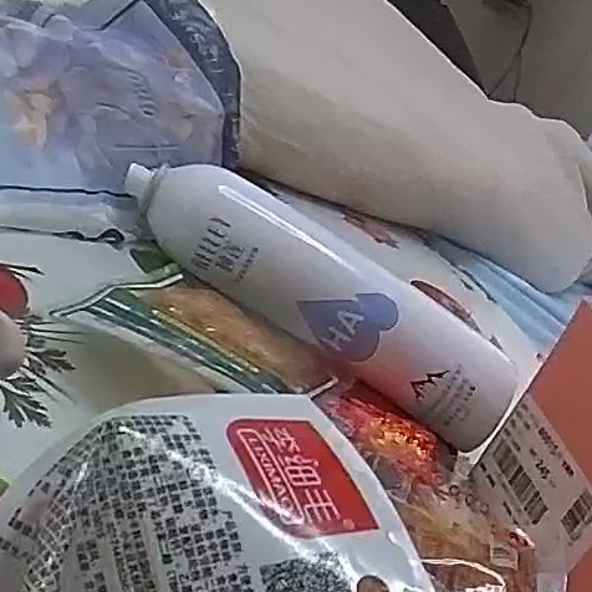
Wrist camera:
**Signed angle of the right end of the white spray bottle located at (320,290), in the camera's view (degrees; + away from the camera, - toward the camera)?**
5

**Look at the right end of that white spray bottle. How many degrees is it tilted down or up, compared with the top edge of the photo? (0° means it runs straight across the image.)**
34° down

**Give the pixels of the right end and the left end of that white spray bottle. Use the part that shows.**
(500,422) and (128,172)

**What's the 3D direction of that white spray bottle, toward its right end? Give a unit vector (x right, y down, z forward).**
(0.85, 0.53, 0.06)

